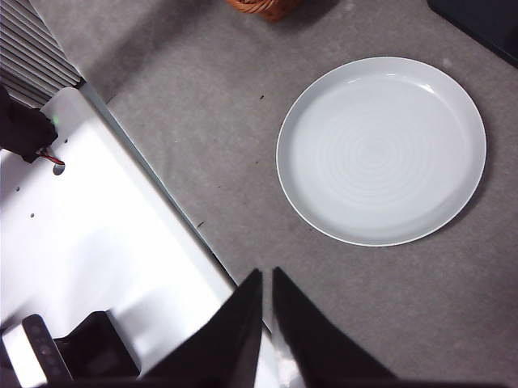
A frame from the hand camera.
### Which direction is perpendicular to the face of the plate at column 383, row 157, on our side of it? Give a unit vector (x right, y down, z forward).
x=-0.33, y=-0.23, z=-0.92

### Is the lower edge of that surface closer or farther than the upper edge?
Closer.

